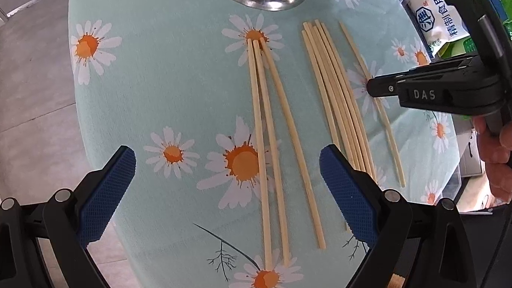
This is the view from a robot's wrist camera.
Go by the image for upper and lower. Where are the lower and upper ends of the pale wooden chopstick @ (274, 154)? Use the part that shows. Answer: (287, 266) and (255, 40)
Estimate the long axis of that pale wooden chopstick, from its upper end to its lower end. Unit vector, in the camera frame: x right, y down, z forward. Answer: [0.14, 0.99, -0.03]
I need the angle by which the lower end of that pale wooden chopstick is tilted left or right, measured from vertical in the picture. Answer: right by 8°
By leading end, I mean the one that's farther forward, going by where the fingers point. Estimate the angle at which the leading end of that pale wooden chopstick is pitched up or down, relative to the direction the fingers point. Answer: up by 57°
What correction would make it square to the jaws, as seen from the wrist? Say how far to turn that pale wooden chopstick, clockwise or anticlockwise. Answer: turn it clockwise by 9°
